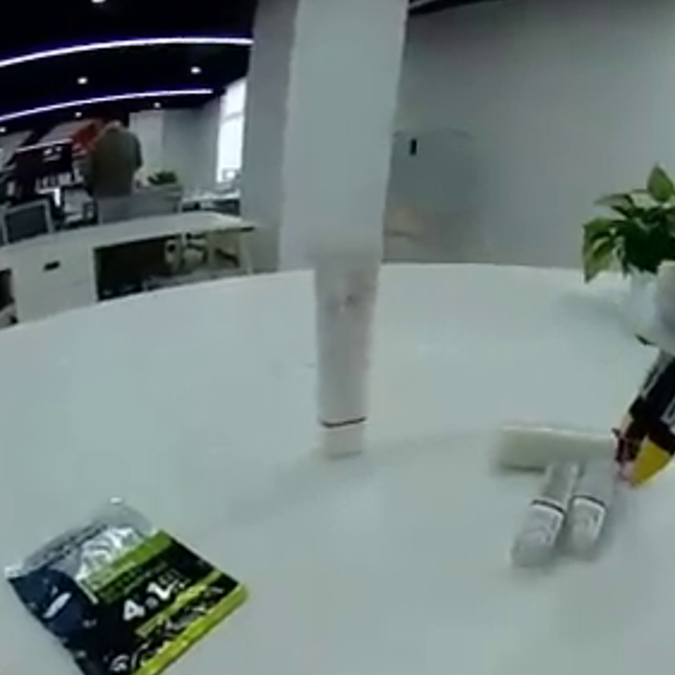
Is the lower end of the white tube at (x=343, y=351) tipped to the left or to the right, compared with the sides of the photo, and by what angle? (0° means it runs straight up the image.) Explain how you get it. Ends: lower (x=340, y=456); upper (x=348, y=248)
Result: left by 2 degrees
